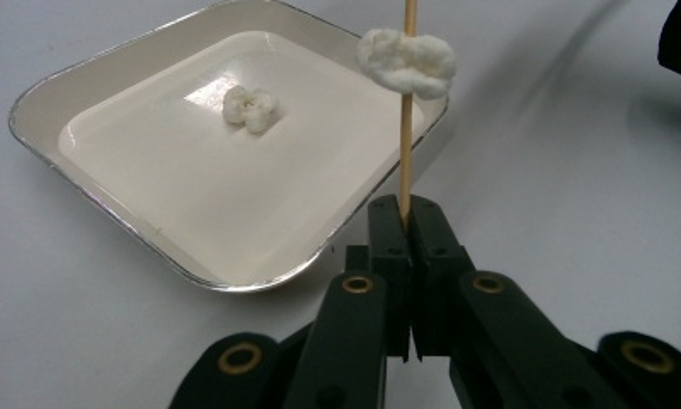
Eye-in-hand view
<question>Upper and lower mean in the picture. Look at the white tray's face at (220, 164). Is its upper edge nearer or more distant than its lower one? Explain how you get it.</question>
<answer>Normal (right, down, forward): [0.04, -0.58, -0.81]
Result: more distant</answer>
